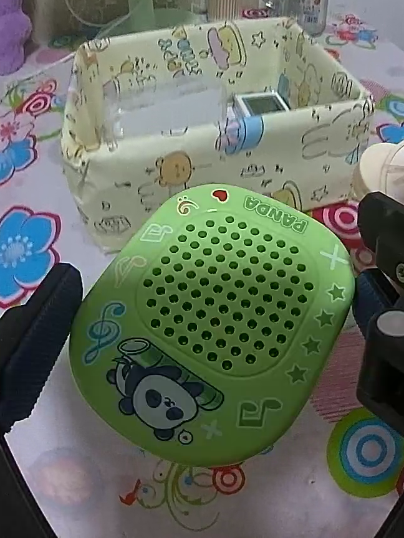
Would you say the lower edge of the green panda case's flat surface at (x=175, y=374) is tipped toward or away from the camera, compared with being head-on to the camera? toward
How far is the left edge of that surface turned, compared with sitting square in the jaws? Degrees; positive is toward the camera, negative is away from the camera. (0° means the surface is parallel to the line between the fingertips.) -1
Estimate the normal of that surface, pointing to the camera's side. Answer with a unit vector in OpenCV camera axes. (-0.04, -0.44, -0.90)
